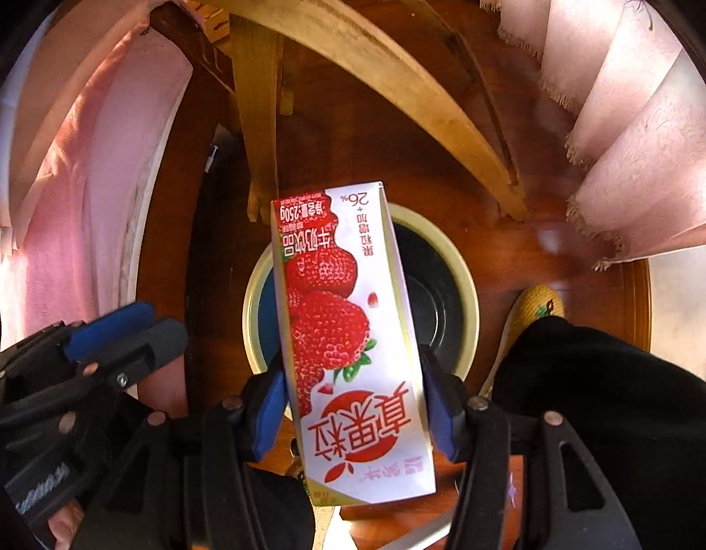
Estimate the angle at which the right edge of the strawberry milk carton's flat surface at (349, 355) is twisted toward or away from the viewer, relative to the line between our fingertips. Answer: 3° toward
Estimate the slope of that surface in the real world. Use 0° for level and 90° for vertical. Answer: 14°
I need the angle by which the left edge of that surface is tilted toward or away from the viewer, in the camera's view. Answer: 4° away
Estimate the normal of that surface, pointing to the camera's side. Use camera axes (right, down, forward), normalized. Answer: [-0.06, -0.28, -0.96]
